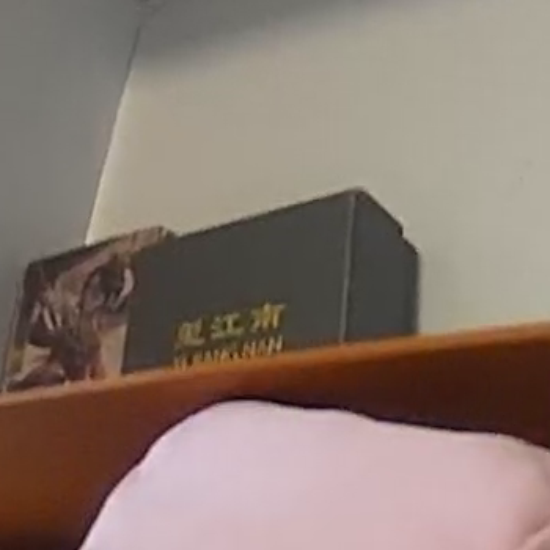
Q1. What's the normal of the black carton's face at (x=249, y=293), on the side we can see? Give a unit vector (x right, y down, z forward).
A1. [-0.57, -0.47, -0.67]

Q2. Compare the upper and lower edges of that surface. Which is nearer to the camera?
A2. Lower

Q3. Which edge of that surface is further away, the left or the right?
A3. Left

